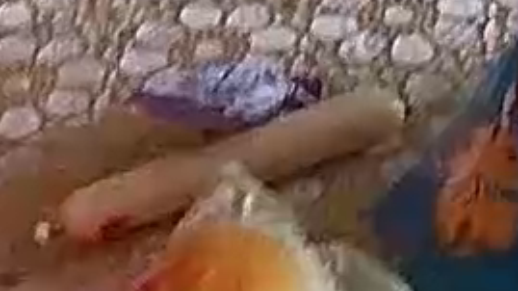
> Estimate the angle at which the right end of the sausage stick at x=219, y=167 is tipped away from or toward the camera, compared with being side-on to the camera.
away by 13°
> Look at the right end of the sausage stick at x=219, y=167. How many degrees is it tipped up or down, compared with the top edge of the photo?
up by 19°
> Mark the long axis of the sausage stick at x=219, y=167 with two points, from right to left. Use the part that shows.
x=401, y=102 and x=37, y=231
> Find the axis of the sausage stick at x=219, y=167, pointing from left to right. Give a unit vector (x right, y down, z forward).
(0.91, -0.32, 0.26)
